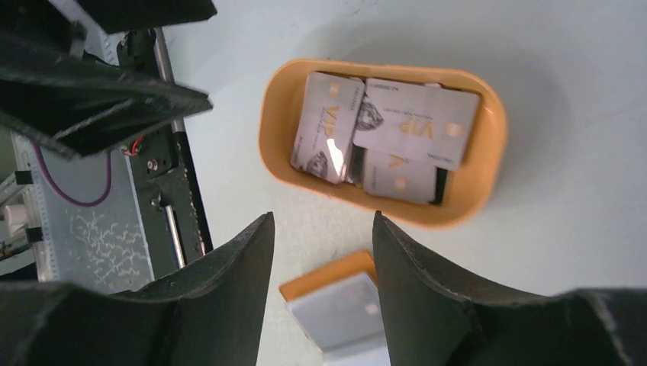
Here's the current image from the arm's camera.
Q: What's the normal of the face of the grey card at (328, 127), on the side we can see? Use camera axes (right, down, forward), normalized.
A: x=-0.51, y=0.09, z=-0.85
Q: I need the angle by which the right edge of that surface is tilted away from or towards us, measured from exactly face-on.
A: Towards by 30°.
